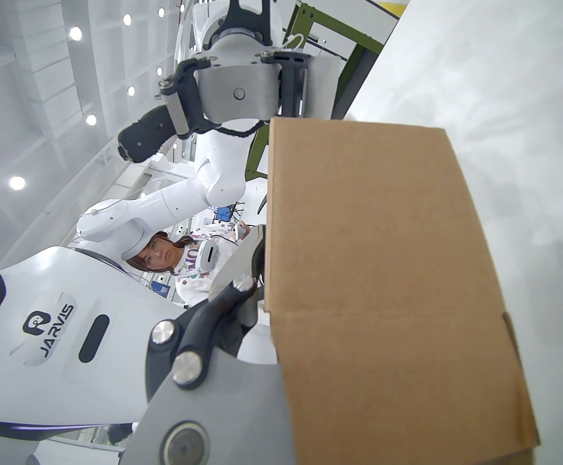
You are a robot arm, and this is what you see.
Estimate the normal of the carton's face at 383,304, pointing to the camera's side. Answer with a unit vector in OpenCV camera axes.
x=0.07, y=-0.40, z=-0.91
